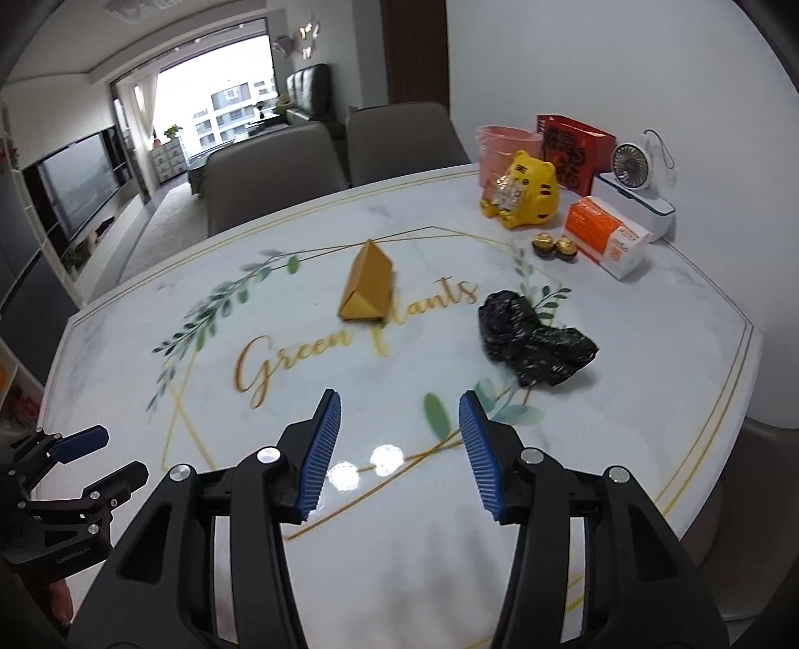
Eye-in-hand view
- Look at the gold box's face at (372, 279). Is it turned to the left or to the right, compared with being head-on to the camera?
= to the right
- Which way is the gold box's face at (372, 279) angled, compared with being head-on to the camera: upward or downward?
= upward
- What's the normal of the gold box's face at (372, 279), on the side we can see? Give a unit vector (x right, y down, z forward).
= (0.80, -0.31, -0.51)
